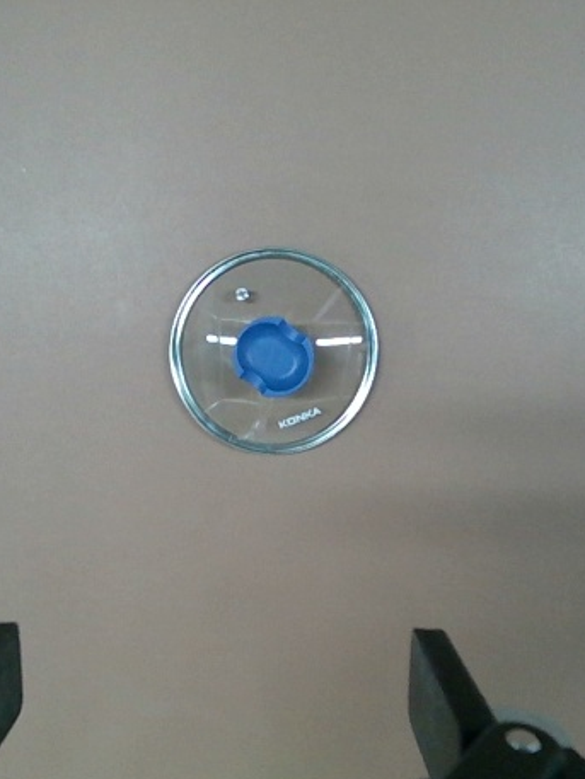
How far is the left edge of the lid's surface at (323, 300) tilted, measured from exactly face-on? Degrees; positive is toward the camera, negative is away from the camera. 4
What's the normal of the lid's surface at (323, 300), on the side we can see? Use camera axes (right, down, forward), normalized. x=0.03, y=0.11, z=-0.99
